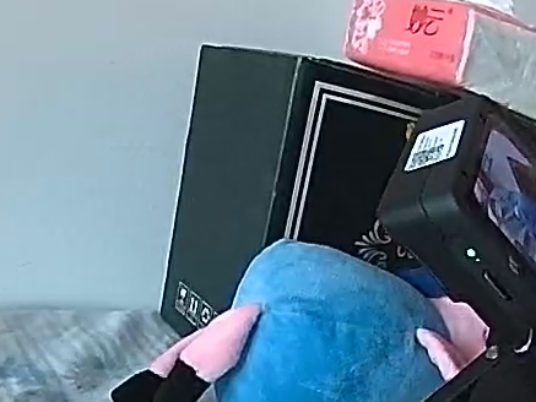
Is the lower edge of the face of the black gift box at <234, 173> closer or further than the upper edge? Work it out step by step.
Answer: Normal (right, down, forward): [-0.86, -0.11, -0.50]
Result: Closer.
